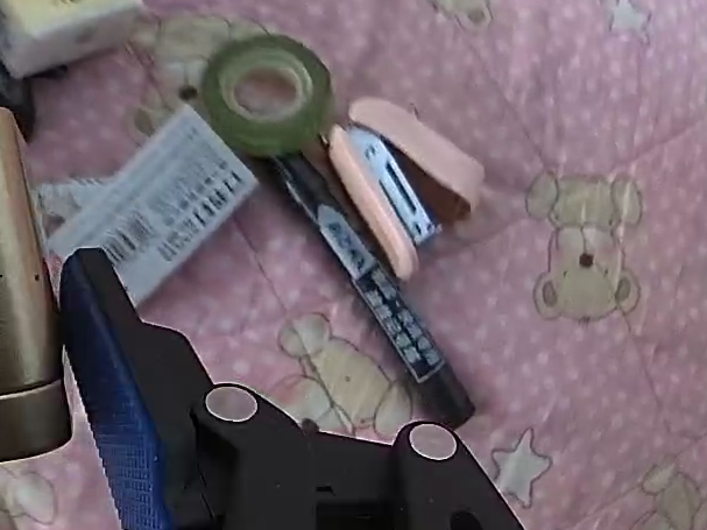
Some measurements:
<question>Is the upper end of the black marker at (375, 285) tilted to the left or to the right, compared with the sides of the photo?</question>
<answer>Left.</answer>
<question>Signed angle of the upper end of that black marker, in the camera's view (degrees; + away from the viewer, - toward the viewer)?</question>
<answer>-5</answer>
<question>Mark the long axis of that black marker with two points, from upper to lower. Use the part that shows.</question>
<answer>(279, 150) and (461, 425)</answer>
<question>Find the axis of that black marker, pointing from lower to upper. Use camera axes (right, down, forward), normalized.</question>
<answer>[-0.60, -0.80, -0.04]</answer>
